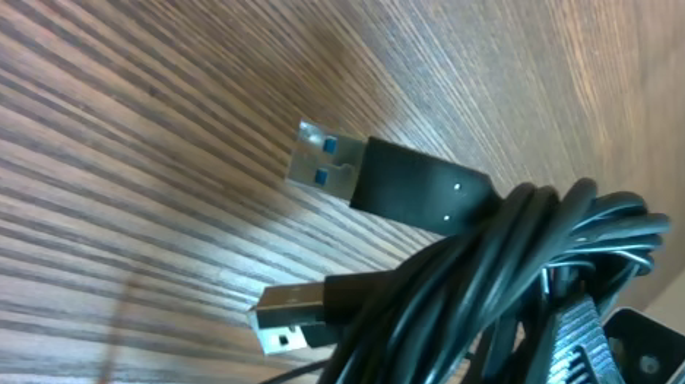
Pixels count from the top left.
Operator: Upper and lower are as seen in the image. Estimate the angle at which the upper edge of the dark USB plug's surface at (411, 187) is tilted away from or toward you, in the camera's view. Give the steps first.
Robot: Normal (right, down, forward): (-0.06, 0.21, -0.98)
Result: 12 degrees toward me
